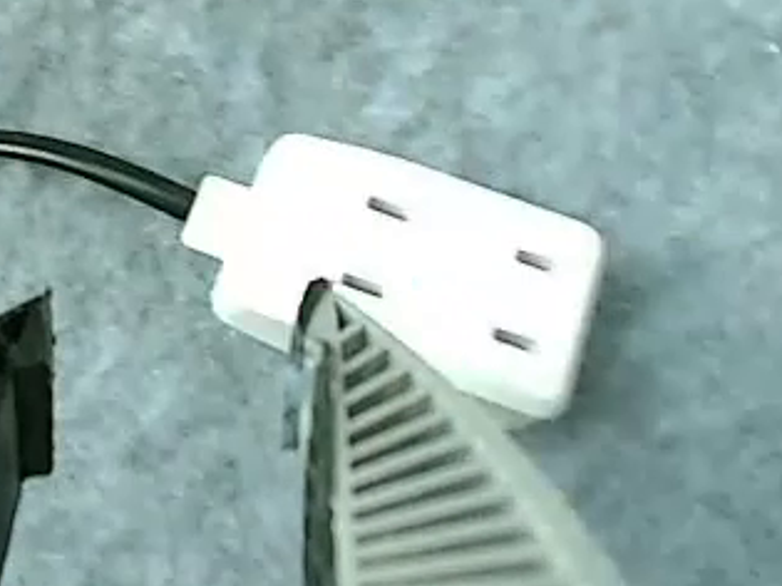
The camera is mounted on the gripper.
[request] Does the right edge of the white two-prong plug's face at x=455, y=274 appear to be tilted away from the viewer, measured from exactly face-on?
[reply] Yes.
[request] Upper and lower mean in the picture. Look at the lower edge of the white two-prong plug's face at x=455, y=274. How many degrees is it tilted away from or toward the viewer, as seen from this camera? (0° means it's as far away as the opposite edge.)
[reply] 5° toward.
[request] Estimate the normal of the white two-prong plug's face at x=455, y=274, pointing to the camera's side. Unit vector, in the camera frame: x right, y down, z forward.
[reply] x=0.17, y=-0.07, z=-0.98
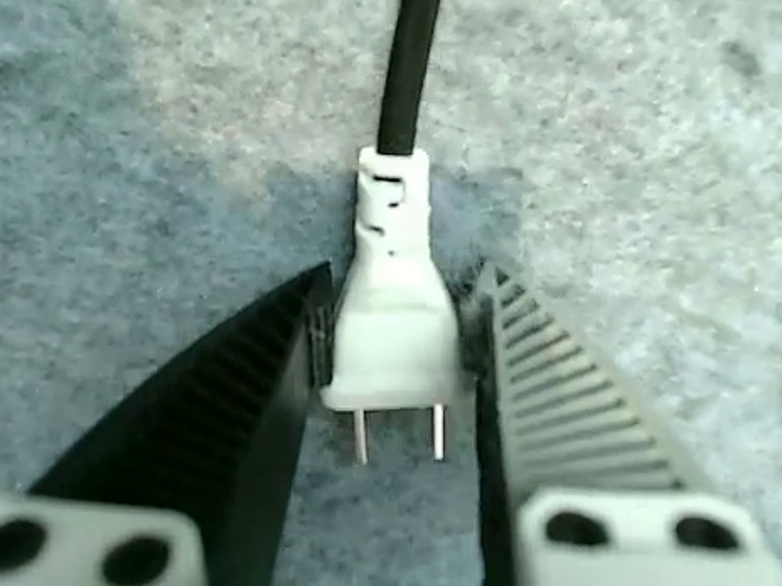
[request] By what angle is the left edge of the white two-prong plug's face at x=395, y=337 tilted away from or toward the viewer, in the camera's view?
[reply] 1° away.
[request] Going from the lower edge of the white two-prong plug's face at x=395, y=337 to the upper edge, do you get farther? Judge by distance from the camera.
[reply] No.
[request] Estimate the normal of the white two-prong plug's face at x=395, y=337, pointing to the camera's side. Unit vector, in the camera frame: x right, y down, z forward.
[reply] x=-0.02, y=0.40, z=-0.92
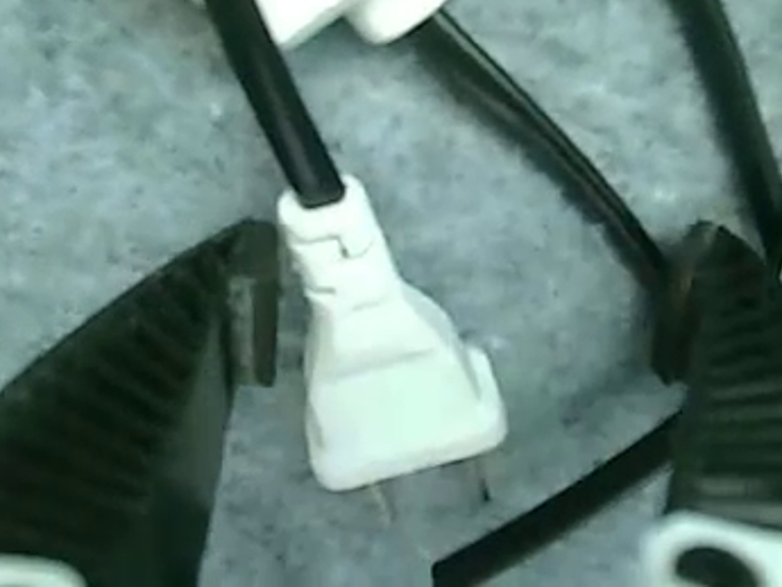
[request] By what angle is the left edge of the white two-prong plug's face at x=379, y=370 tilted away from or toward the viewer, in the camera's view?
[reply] 7° toward.
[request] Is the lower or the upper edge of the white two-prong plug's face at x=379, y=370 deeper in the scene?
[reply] Lower.
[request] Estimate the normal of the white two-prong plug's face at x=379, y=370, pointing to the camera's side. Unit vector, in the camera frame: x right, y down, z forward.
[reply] x=0.10, y=0.59, z=-0.80
